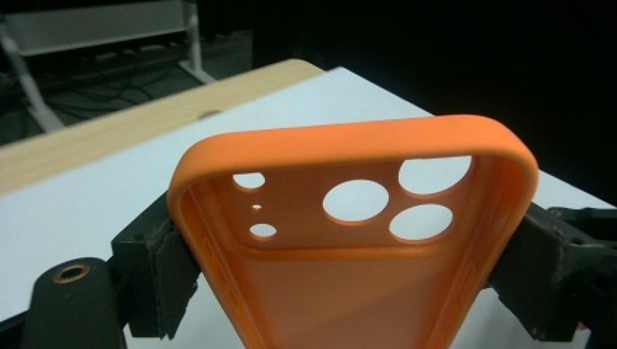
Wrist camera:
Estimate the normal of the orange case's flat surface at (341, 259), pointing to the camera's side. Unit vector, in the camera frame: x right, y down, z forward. x=-0.02, y=0.58, z=-0.81
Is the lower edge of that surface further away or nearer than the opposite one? Further away
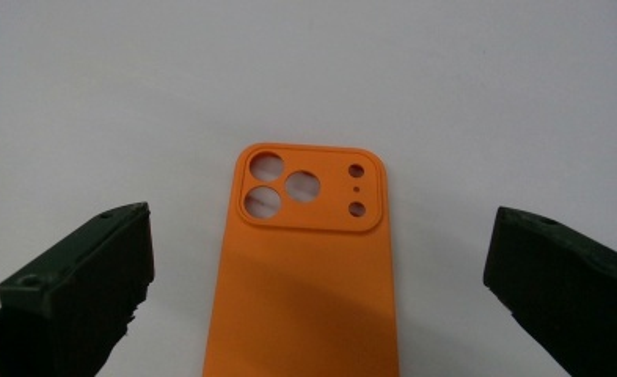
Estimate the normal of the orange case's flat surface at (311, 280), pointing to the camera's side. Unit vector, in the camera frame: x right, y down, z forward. x=0.05, y=-0.40, z=-0.92
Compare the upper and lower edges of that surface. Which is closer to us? The lower edge
